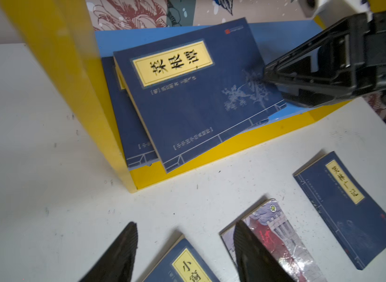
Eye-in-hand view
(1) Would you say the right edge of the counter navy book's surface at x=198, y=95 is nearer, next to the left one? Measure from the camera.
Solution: no
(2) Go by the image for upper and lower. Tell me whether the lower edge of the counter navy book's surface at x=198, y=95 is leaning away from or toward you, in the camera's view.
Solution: toward
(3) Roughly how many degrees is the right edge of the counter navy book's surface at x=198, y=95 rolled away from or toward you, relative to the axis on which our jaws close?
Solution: away by 14 deg
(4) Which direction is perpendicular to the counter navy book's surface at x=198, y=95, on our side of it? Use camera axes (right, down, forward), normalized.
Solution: [0.30, -0.23, -0.93]
